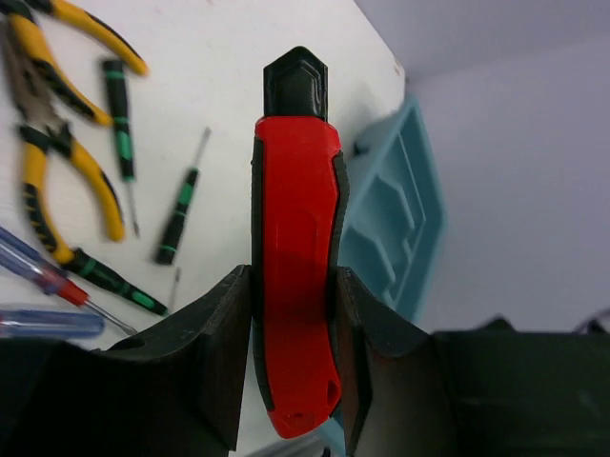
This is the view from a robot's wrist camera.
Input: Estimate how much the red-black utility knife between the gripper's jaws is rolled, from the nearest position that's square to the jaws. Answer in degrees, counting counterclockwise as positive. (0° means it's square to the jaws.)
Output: 0
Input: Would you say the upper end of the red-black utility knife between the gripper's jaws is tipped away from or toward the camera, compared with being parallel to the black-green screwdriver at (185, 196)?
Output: toward
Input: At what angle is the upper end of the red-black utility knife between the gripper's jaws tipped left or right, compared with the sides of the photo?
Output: 1° left
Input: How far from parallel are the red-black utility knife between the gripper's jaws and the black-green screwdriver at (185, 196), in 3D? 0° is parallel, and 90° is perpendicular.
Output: 40°
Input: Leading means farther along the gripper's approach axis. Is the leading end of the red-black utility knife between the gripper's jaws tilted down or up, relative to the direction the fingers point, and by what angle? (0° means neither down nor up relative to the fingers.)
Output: 53° up
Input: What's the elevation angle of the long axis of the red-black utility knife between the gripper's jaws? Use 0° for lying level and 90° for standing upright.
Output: 8°
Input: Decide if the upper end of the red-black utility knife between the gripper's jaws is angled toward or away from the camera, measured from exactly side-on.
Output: toward
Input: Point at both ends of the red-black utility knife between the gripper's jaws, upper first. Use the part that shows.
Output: (292, 47) and (298, 437)
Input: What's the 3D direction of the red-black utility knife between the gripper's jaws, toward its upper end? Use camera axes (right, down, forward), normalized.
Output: [-0.01, -0.97, -0.23]
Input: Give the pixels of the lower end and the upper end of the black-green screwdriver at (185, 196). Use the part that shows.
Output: (162, 264) and (208, 127)
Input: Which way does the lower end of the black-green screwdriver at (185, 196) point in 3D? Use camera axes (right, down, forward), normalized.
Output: [-0.15, 0.89, -0.43]
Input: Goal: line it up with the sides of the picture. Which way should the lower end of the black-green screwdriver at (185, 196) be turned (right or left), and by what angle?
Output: turn it 18° right
